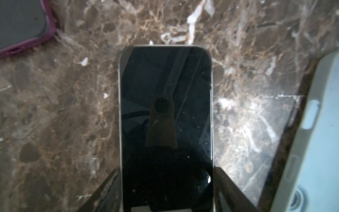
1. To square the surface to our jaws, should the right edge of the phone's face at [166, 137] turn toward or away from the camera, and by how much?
Turn it toward the camera by 1°.
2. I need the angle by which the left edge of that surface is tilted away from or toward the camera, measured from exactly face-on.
Toward by 1°.
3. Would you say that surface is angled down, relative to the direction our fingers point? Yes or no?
No.
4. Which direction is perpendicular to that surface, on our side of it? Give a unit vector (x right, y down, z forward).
(0.05, -0.01, -1.00)
